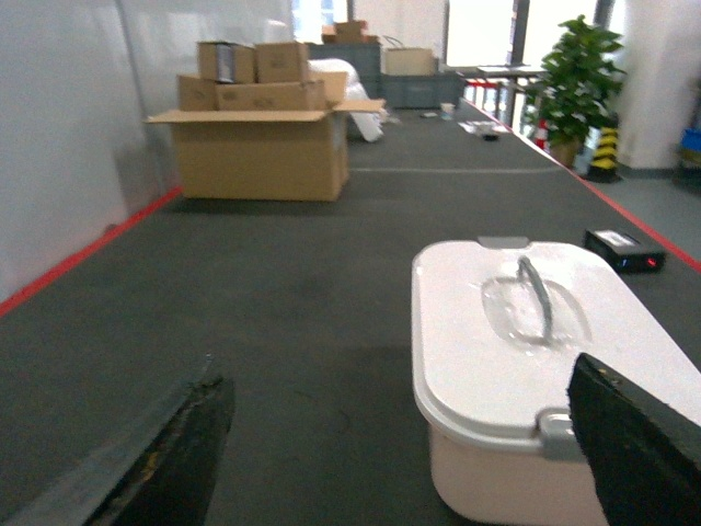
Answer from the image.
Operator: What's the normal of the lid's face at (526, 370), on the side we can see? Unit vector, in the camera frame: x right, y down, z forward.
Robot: [-0.03, -0.89, -0.45]
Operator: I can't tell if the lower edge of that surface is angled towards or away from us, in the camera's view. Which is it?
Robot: Towards
